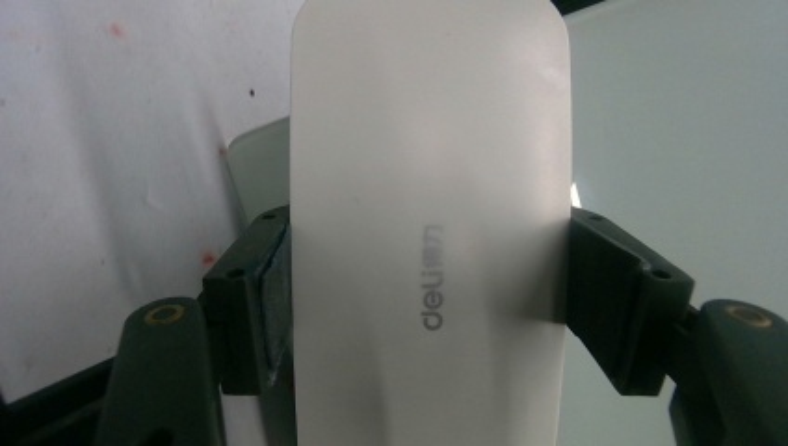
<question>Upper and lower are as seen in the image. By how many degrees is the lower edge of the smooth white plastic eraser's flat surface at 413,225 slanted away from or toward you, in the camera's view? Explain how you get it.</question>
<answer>Normal (right, down, forward): (0.03, 0.07, -1.00)
Result: away by 5 deg</answer>
